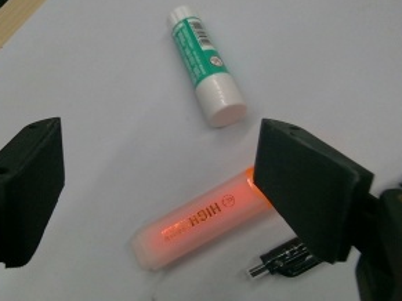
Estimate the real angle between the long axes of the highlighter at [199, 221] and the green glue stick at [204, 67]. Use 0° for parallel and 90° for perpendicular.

80 deg

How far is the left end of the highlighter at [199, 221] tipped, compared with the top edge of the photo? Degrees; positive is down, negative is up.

29

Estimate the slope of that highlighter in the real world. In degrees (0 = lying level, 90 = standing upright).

1 deg

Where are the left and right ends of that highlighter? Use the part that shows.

[135, 256] and [263, 185]

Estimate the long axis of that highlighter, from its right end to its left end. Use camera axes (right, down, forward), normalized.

(-0.86, 0.51, -0.07)

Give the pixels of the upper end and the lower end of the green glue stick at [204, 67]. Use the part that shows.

[175, 8] and [232, 123]

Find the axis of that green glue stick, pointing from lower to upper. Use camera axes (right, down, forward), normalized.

(-0.34, -0.87, 0.36)

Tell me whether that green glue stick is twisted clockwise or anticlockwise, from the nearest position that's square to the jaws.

Anticlockwise

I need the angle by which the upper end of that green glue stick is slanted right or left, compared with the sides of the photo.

Left by 26 deg

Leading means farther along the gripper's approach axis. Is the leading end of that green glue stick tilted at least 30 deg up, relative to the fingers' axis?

Yes

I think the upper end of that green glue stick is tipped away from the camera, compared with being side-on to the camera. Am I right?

Yes

